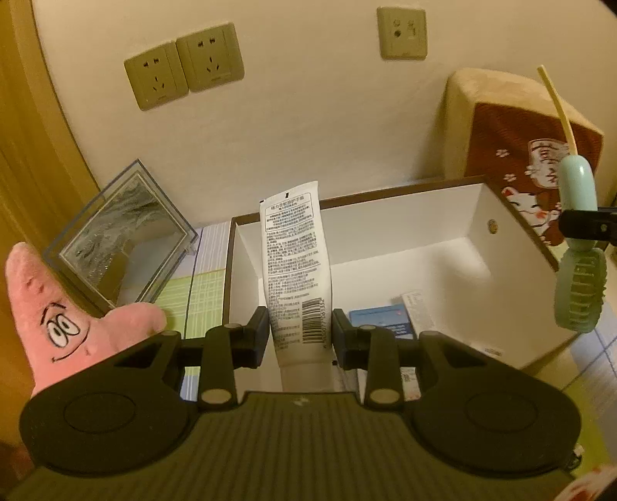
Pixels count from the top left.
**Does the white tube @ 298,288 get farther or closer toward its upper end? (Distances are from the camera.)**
farther

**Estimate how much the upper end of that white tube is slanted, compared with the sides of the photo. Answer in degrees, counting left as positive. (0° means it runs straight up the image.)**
7

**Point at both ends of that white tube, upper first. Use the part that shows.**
286,184 and 311,392

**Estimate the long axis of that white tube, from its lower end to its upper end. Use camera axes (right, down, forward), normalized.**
x=-0.12, y=-0.91, z=0.39

